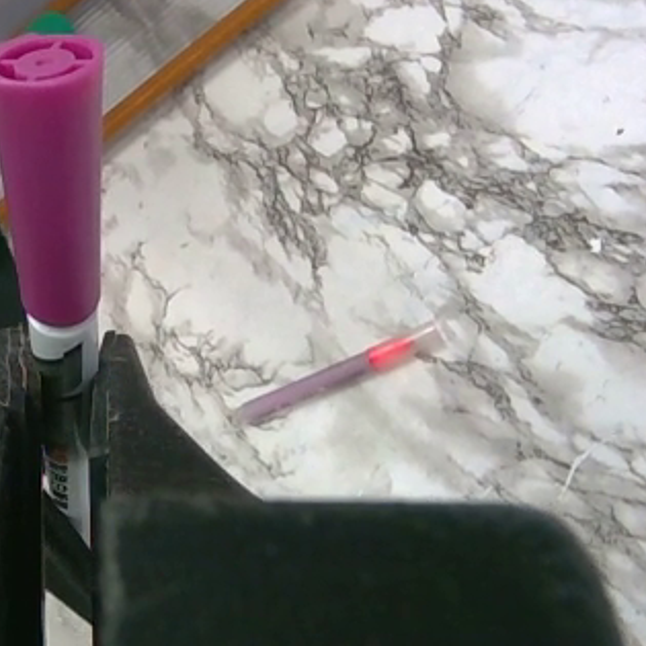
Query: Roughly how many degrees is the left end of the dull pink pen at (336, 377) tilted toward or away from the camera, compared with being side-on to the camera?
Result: 4 degrees away from the camera
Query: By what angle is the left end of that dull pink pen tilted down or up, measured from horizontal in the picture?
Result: 23 degrees down
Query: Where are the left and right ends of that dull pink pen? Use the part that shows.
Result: (234, 420) and (442, 331)
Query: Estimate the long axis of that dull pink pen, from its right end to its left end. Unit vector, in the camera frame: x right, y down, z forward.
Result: (-0.90, 0.42, 0.05)
